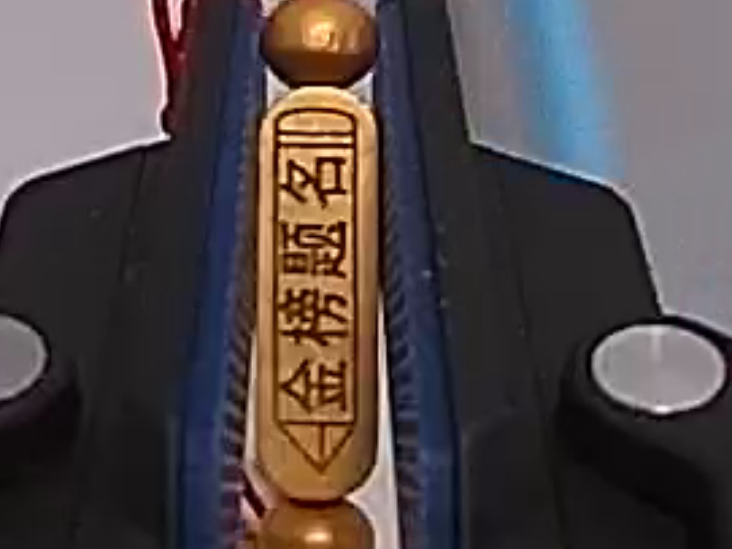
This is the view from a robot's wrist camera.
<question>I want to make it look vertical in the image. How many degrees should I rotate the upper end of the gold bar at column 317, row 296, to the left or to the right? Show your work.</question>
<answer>Ends: upper column 322, row 88; lower column 312, row 503
Result: turn it 1 degree left</answer>
